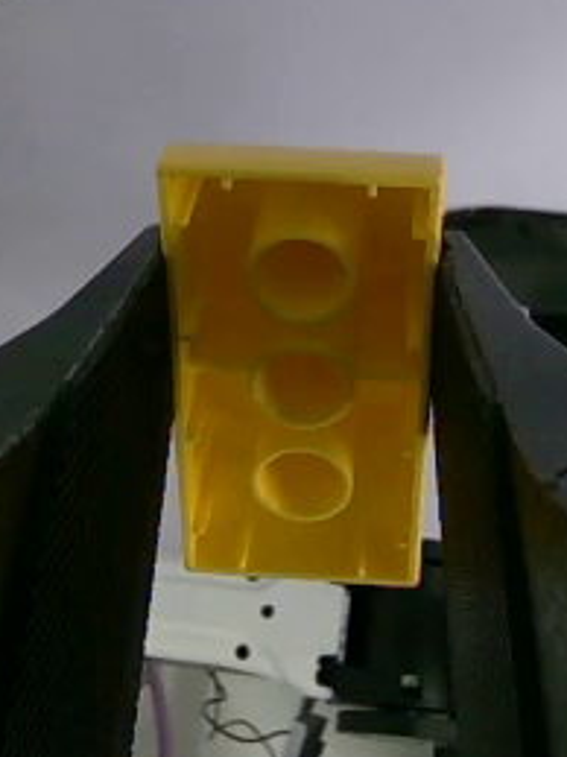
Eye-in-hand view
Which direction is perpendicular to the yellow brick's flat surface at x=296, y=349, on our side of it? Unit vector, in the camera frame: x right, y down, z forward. [-0.08, 0.56, -0.82]
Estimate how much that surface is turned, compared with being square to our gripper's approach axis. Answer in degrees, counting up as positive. 30
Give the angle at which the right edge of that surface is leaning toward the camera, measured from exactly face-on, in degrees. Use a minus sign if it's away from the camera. 5
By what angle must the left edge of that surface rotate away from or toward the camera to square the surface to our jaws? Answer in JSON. {"turn": "toward", "degrees": 1}
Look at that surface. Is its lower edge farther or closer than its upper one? Farther.
